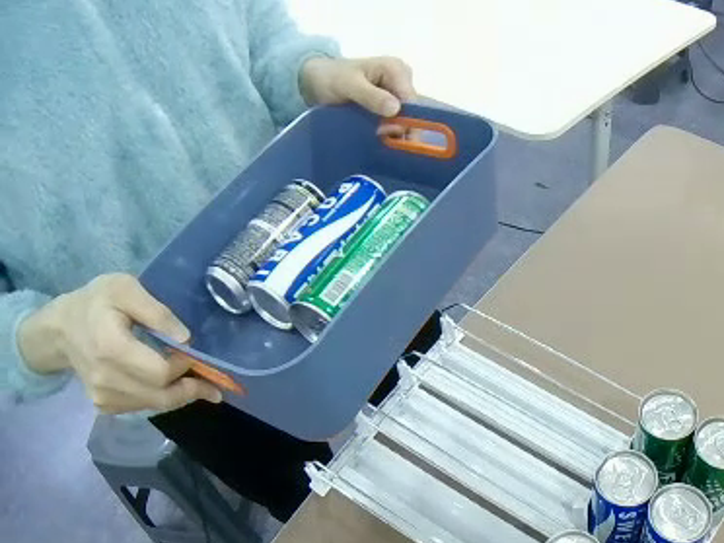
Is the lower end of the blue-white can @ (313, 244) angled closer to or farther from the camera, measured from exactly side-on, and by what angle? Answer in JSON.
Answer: {"direction": "closer", "degrees": 23}
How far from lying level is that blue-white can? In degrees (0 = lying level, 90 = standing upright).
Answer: 3 degrees
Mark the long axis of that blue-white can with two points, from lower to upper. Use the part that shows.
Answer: (254, 310) and (375, 180)
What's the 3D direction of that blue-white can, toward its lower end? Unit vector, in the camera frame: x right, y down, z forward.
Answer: (-0.61, 0.68, -0.41)
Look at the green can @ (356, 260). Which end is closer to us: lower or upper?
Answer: the lower end
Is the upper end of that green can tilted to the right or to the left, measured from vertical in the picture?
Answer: right
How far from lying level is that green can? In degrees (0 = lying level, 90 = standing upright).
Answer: 3 degrees
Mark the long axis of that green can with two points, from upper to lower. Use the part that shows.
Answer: (417, 190) and (299, 332)
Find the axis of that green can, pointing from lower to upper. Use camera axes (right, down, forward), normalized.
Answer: (0.58, -0.70, 0.42)
